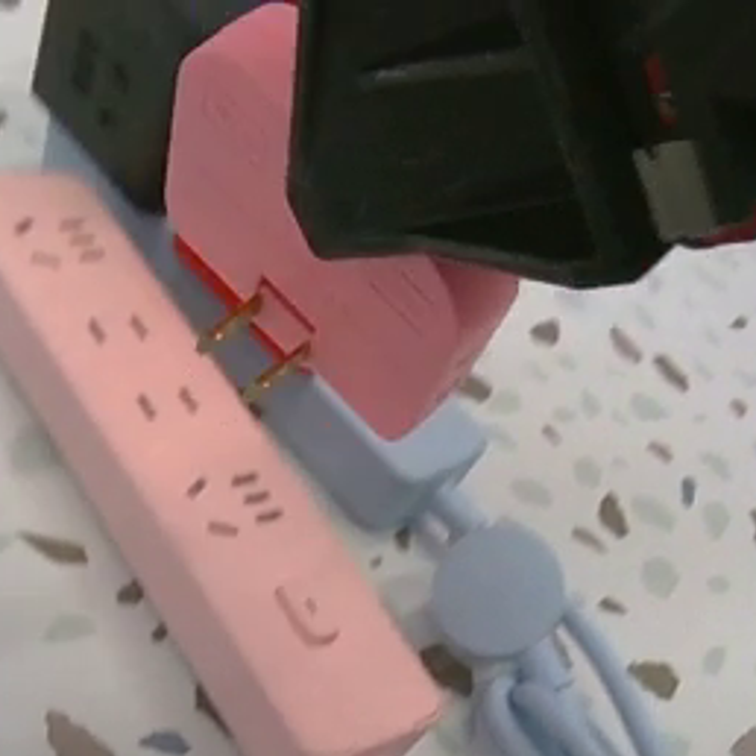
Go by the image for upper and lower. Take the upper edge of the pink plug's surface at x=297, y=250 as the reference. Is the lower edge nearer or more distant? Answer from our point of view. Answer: More distant
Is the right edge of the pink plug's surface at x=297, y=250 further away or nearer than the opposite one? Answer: Nearer
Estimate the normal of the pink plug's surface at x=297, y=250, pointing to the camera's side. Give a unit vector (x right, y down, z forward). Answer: x=-0.67, y=0.47, z=-0.58
